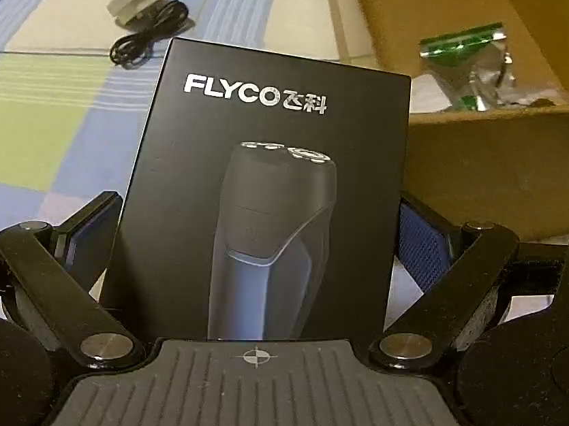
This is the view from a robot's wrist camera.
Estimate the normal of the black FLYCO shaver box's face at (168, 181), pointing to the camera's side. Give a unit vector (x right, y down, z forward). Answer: [0.05, -0.18, -0.98]
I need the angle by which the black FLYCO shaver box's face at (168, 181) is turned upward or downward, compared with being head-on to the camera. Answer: upward by 14°
